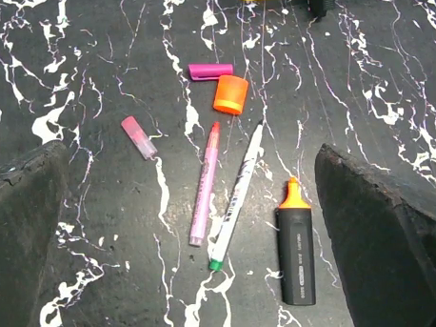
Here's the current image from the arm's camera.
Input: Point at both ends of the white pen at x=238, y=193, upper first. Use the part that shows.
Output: x=262, y=120 and x=213, y=270
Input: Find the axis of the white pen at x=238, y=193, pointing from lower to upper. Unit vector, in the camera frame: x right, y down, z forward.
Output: (0.33, -0.90, 0.30)
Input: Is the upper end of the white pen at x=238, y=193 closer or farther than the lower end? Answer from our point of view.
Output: farther
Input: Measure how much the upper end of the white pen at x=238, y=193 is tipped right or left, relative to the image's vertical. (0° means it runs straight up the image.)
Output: right by 18°
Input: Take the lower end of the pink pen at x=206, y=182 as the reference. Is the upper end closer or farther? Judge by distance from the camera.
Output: farther
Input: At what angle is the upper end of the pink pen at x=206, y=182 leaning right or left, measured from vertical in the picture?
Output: right by 9°
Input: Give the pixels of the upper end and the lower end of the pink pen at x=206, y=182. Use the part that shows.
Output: x=216, y=122 and x=196, y=246
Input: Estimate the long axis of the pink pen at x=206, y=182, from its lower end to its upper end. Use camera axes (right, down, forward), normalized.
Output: (0.15, -0.96, 0.25)
